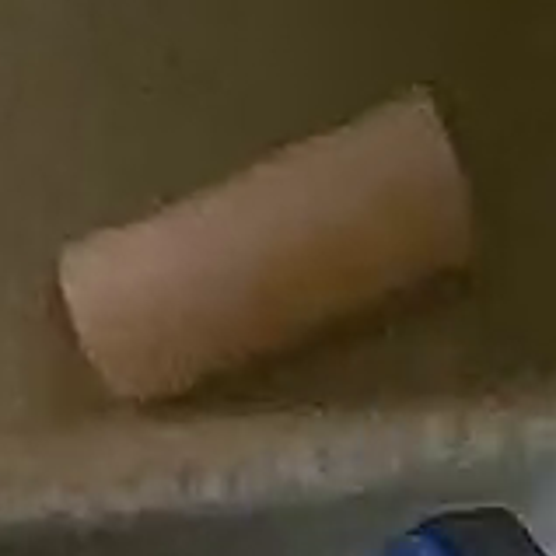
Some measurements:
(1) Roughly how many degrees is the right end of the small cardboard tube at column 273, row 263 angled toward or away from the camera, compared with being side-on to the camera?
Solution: 8° toward
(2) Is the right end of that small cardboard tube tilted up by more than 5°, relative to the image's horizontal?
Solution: Yep
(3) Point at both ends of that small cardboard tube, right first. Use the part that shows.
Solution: column 468, row 170 and column 76, row 351
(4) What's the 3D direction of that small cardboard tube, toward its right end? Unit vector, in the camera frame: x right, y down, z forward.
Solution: [0.91, -0.40, -0.13]
